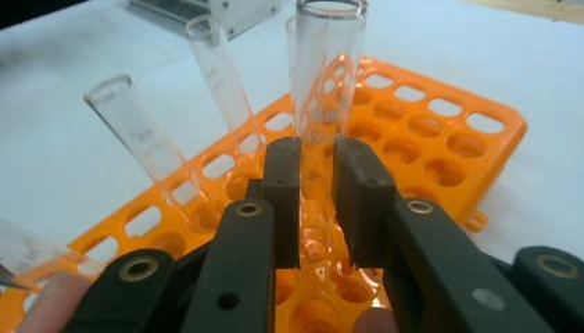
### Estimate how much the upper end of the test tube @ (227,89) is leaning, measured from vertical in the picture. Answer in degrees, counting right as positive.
-22

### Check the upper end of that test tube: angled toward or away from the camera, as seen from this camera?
Toward.

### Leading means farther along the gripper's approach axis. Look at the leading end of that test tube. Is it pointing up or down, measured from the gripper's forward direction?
Down.

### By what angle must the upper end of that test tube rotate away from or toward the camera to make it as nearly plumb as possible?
Turn it away from the camera by 4°.

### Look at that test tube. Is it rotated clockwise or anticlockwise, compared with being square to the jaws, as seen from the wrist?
Anticlockwise.

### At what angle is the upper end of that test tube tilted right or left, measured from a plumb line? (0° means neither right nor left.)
Left by 4°.

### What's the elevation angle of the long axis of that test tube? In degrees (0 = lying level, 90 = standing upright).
85°.

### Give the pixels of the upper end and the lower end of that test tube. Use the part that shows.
(197,16) and (253,152)

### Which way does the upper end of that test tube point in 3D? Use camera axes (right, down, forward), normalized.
[-0.15, -0.58, -0.80]

